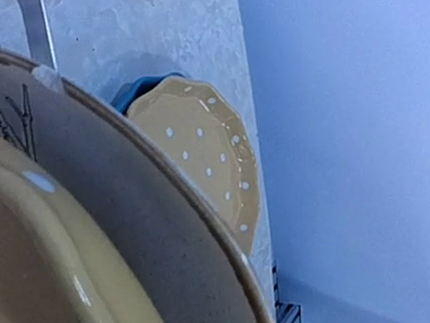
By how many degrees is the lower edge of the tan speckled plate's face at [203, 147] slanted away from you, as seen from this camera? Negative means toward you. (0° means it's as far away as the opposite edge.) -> -3
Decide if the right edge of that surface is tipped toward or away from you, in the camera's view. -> away
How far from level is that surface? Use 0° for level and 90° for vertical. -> 6 deg
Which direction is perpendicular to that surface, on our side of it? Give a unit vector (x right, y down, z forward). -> (0.80, -0.01, -0.60)
